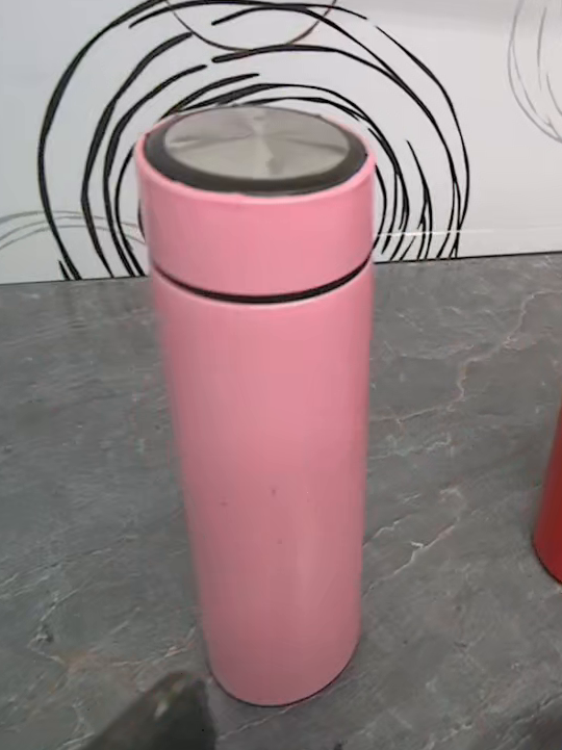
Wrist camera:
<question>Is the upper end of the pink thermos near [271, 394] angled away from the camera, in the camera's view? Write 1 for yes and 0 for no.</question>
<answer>0</answer>
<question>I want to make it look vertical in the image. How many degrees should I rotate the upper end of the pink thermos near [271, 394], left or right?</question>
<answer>Turn it right by 3 degrees</answer>
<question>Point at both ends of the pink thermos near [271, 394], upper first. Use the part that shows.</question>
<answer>[254, 105] and [289, 703]</answer>
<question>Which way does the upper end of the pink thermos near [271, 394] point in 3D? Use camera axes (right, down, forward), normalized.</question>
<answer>(-0.05, -0.79, -0.62)</answer>
